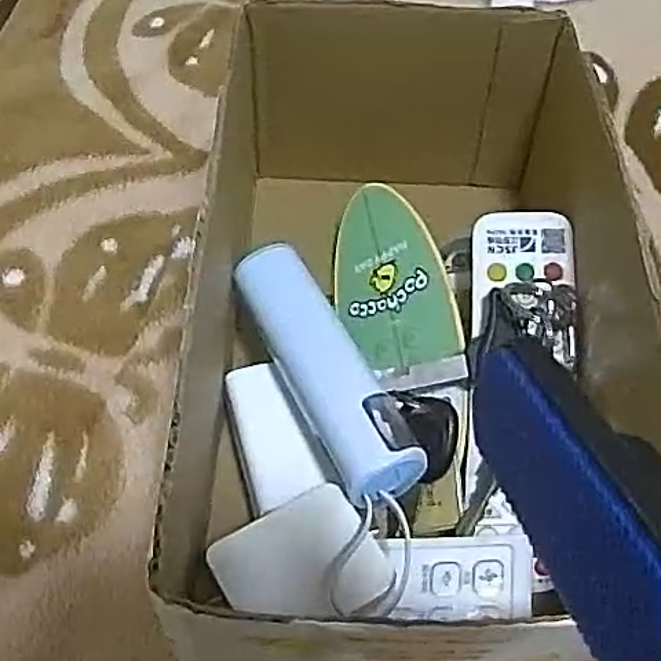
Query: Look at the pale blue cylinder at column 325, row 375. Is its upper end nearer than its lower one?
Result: No
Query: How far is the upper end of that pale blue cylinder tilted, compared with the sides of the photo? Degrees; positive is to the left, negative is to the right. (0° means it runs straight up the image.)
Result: 28
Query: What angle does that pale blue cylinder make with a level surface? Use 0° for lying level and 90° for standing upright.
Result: 5°
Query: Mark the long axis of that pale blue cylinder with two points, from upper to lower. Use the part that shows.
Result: column 258, row 249 and column 390, row 500
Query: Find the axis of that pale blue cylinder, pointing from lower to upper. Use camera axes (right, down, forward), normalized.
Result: x=-0.40, y=-0.71, z=0.57
